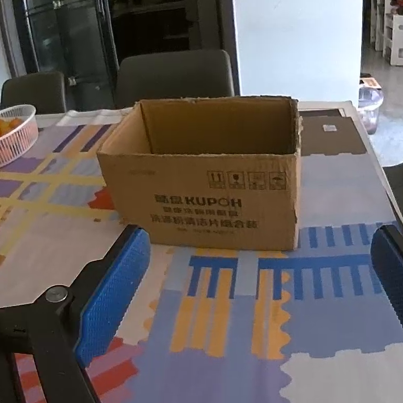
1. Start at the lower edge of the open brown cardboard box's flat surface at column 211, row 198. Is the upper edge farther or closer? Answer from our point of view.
Closer
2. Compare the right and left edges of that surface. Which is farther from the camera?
The left edge
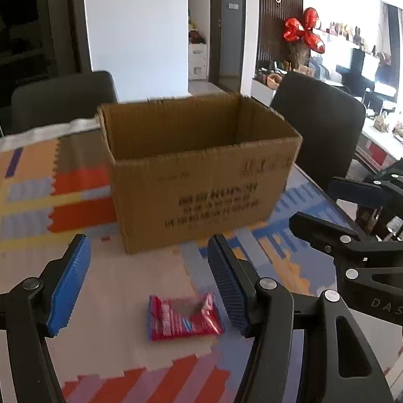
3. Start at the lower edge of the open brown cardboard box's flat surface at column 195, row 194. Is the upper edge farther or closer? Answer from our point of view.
Closer
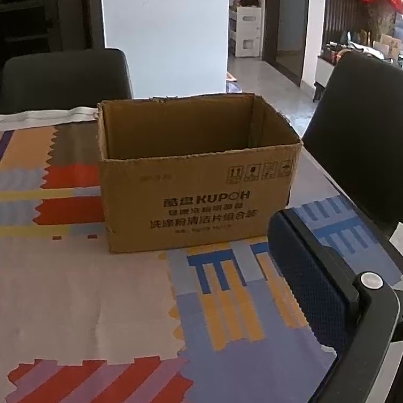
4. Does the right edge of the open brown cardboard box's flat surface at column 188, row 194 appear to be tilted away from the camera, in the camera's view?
Yes
